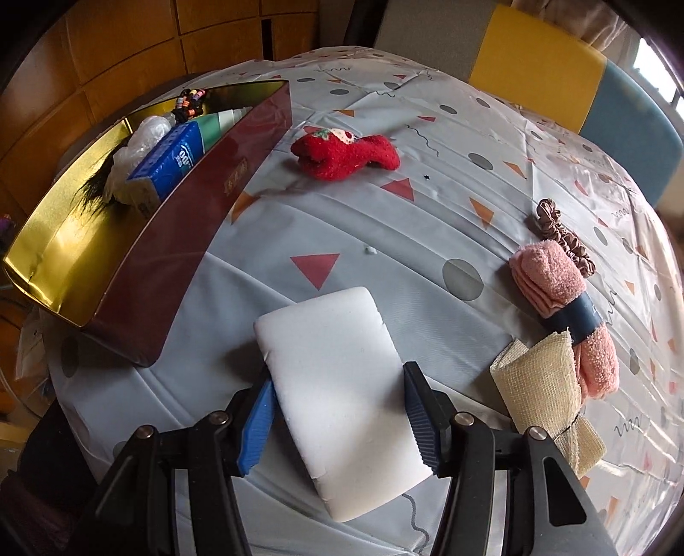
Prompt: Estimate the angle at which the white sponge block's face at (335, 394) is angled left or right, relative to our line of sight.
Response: Right by 7°

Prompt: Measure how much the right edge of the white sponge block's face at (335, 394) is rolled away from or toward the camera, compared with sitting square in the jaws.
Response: Away from the camera by 8°

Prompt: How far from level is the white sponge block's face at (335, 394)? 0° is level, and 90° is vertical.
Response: 5°

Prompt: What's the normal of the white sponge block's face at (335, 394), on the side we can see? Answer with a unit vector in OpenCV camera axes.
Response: [0.14, -0.48, -0.86]

